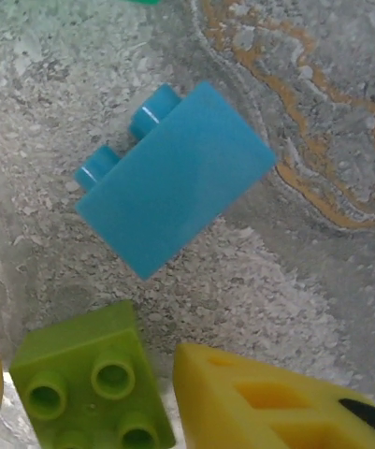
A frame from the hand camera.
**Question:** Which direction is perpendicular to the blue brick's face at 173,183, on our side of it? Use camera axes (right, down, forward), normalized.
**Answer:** (0.20, 0.12, -0.97)

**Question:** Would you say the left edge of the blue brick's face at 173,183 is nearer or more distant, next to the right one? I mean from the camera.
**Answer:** nearer

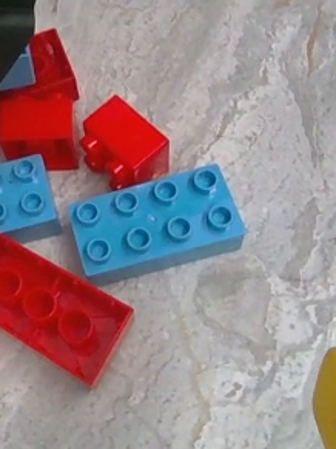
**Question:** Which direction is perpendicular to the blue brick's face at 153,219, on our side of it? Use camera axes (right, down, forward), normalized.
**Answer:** (0.03, -0.35, -0.94)

